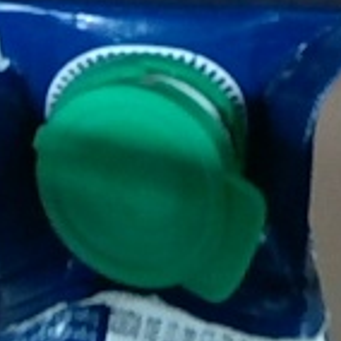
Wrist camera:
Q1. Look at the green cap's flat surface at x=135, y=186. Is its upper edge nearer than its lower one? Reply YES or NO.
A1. YES

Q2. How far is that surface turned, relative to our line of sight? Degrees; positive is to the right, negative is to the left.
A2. -12

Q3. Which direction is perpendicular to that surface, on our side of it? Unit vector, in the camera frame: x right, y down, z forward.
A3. x=-0.15, y=0.51, z=-0.85

